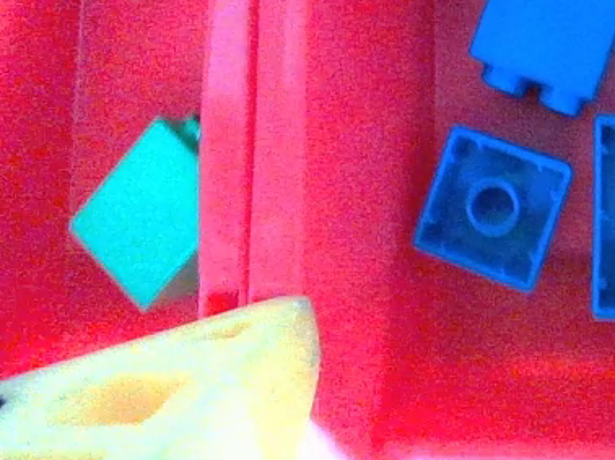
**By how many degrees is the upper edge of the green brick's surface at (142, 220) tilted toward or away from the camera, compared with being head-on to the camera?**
4 deg toward

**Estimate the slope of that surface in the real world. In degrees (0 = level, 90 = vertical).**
1 deg

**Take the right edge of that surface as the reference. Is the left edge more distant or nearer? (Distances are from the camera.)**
more distant

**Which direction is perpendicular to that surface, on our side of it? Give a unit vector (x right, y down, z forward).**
(-0.46, 0.09, -0.88)

